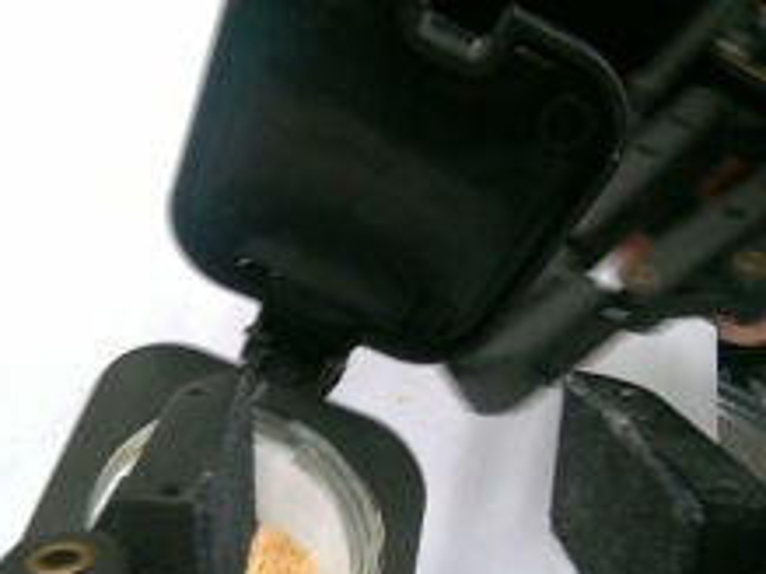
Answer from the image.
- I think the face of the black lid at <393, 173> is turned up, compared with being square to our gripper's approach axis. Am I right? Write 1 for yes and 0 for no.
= 0
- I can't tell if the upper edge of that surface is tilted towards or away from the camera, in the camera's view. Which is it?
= Towards the camera.
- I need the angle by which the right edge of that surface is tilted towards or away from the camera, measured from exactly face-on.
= Towards the camera by 8 degrees.
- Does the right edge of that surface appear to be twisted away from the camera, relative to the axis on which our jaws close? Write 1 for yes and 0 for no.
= 0
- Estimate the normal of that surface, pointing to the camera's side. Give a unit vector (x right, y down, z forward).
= (-0.14, 0.52, -0.84)
